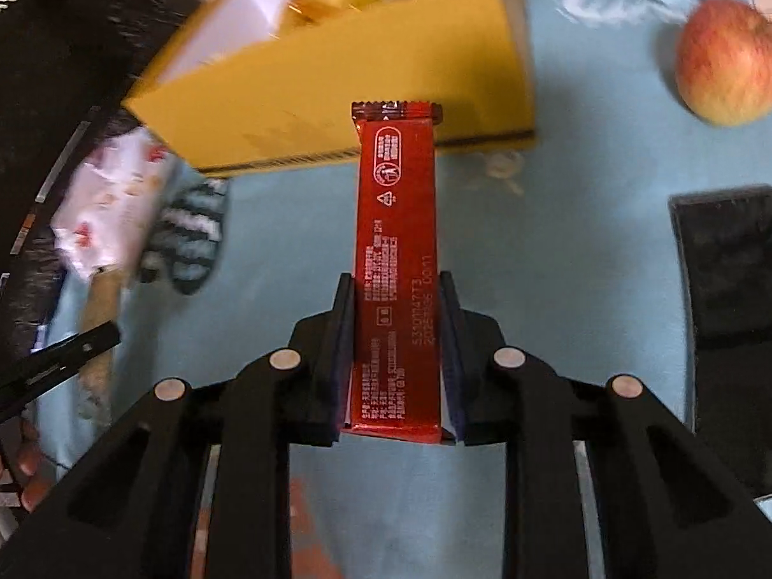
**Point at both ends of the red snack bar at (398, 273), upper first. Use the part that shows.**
(399, 102) and (396, 442)

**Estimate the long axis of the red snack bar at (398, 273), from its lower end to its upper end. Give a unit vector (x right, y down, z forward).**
x=0.02, y=-0.97, z=0.24

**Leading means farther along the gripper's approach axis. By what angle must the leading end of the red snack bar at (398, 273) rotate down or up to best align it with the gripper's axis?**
turn it 46° down

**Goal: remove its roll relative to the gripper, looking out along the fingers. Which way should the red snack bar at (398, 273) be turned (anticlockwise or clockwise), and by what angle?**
0°

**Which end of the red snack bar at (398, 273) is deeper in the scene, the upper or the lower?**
the upper end

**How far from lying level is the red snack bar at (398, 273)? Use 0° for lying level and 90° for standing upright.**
8°

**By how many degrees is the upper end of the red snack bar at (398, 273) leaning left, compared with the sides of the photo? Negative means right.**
0

